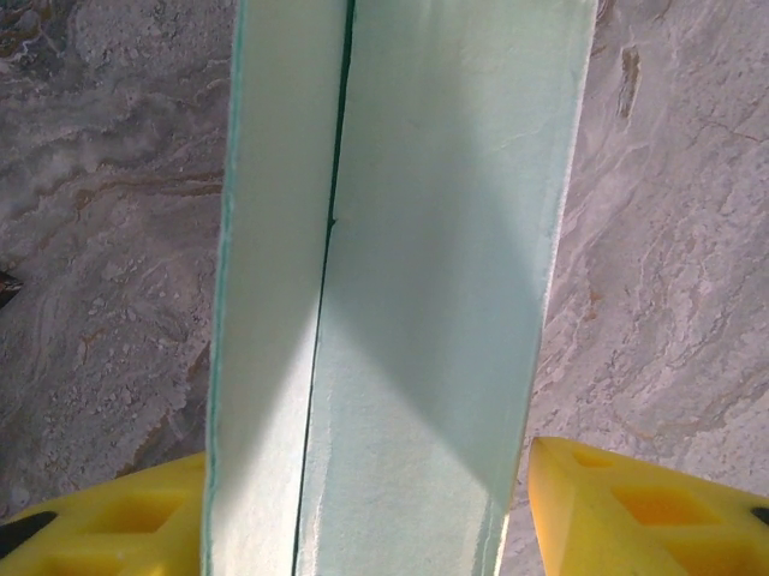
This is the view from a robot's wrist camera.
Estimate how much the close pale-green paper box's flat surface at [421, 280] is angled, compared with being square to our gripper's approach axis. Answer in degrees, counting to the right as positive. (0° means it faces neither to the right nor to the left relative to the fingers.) 3
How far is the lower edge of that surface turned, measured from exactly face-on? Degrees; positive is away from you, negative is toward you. 7
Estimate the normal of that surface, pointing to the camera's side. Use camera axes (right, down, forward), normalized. (0.02, 0.13, -0.99)
